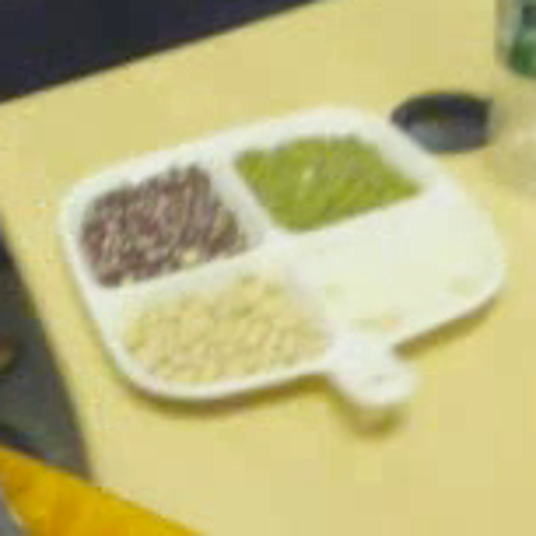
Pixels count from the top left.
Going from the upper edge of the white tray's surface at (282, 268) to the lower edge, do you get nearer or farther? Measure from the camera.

nearer

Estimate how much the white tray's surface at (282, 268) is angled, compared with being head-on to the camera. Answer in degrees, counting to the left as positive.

2

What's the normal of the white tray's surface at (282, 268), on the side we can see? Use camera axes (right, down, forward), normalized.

[-0.03, -0.72, -0.69]

